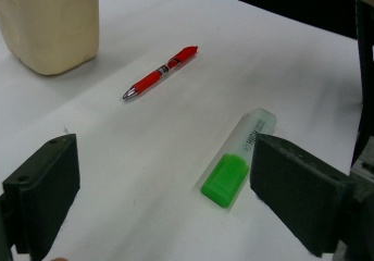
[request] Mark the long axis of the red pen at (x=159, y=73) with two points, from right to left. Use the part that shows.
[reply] (x=196, y=46) and (x=123, y=99)
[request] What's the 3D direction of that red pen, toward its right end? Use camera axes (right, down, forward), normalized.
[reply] (0.50, -0.56, 0.66)
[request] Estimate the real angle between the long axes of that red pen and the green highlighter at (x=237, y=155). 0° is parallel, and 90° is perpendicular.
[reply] 5 degrees
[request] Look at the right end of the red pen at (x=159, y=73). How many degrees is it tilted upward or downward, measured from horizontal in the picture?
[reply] upward by 36 degrees
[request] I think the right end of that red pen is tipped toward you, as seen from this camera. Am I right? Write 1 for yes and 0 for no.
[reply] 0
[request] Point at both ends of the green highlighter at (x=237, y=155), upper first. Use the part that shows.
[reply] (x=260, y=107) and (x=214, y=202)
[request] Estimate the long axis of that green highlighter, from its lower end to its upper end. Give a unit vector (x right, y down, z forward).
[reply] (0.43, -0.57, 0.70)
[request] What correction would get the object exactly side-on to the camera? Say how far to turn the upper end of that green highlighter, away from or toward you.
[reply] turn it toward me by 48 degrees
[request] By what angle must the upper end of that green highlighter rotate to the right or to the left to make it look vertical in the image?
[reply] turn it to the left by 25 degrees
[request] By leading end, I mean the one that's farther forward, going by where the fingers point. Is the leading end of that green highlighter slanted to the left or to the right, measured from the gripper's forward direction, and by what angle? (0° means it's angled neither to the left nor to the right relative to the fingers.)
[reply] to the right by 35 degrees
